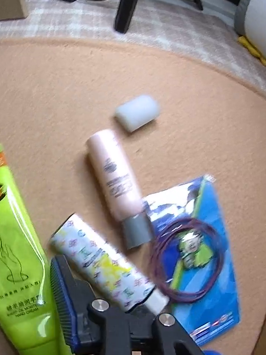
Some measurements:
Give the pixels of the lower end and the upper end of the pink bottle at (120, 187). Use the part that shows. (141, 244) and (95, 132)
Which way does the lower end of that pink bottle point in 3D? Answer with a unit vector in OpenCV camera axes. x=0.40, y=0.90, z=-0.15
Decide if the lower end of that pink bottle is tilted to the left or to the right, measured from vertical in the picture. right
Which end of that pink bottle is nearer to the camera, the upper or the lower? lower
